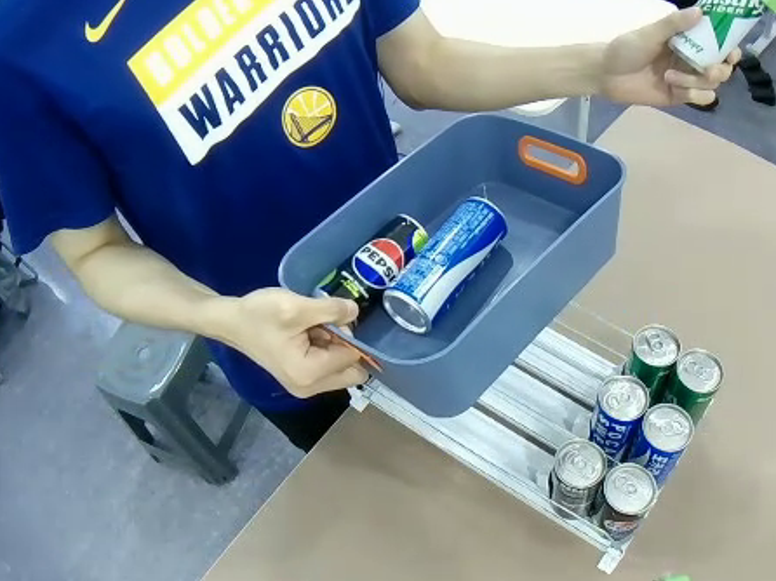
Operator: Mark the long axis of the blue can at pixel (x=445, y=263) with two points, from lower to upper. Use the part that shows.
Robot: (x=397, y=322) and (x=495, y=205)
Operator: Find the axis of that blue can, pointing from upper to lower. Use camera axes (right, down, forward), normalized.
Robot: (-0.60, 0.71, -0.37)
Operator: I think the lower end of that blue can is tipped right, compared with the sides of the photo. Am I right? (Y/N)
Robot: N
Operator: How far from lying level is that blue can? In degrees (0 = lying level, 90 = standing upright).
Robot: 1 degree.
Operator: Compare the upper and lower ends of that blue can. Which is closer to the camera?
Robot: The lower end.
